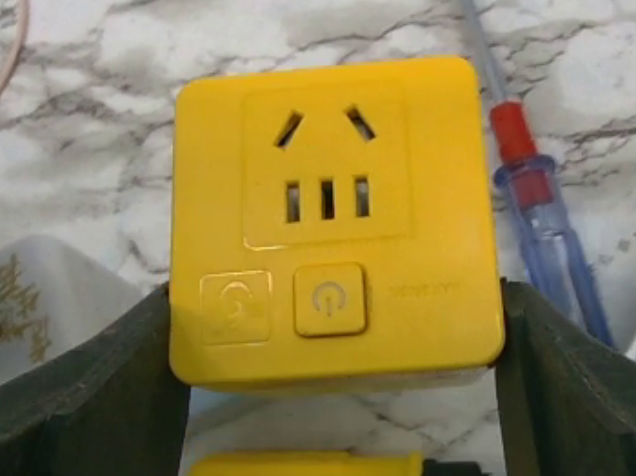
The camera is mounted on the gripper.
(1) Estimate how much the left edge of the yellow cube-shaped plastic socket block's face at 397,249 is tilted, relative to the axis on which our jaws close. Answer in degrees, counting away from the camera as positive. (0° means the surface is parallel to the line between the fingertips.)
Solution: 6
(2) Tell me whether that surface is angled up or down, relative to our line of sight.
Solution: Up.
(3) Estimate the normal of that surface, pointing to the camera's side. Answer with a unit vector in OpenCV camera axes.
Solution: x=-0.20, y=-0.25, z=-0.95
